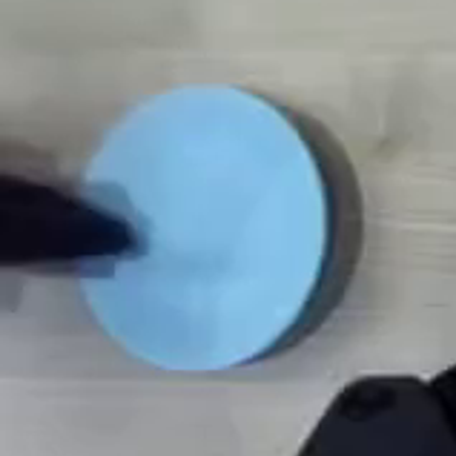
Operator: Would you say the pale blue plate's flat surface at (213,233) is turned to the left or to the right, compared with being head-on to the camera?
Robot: To the left.
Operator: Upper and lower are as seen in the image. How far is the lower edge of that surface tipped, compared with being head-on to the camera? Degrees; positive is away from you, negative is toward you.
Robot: -3
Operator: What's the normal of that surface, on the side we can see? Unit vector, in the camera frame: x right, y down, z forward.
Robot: x=-0.60, y=-0.05, z=-0.80
